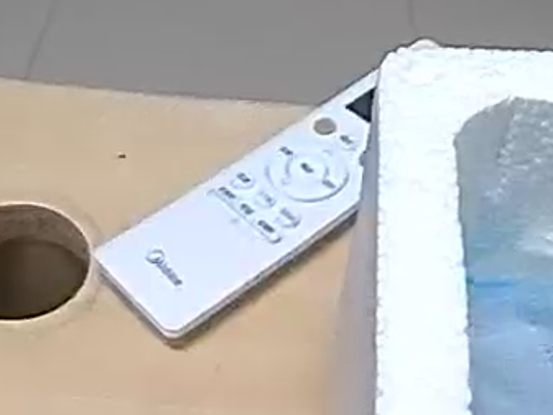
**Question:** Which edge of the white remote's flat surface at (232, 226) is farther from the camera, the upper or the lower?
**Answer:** upper

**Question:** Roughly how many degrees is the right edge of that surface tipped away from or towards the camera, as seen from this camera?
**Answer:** 0°

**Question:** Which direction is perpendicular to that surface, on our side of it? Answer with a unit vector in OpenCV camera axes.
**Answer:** x=0.03, y=-0.59, z=-0.80

